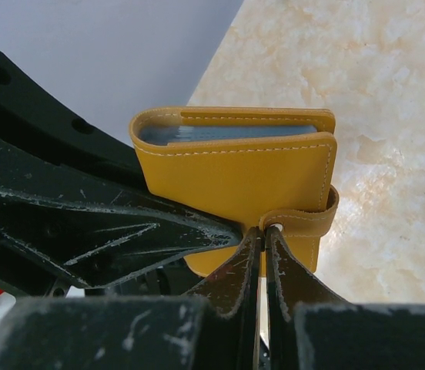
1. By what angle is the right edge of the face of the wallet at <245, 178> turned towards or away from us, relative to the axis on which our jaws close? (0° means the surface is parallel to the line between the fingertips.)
3 deg away.
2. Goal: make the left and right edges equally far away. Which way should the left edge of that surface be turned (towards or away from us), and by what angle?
0 deg.
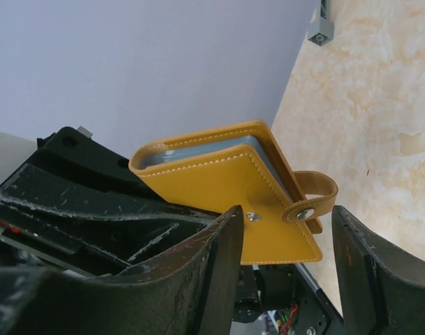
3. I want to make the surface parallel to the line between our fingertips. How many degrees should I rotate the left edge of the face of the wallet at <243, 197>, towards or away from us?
Turn it 8 deg towards us.
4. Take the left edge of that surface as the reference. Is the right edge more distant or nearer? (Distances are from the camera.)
Nearer.
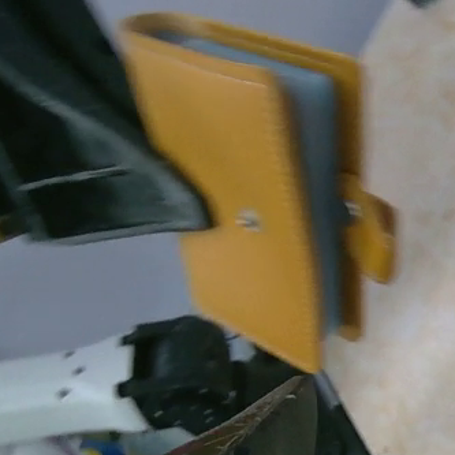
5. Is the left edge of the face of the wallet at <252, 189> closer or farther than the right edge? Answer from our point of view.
Farther.
